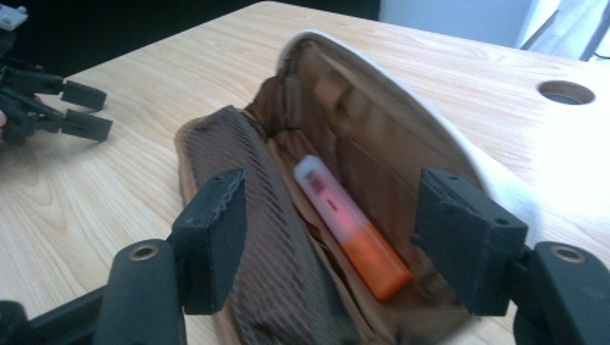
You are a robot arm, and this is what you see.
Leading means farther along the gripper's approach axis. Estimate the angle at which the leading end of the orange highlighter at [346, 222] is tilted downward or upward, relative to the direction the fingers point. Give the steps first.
Ends: upper [300, 161]; lower [397, 291]
Axis, lower to upper (right, down, forward): x=-0.43, y=-0.59, z=0.68
Fingers: x=-0.01, y=-0.31, z=0.95
Result: Up by 22°

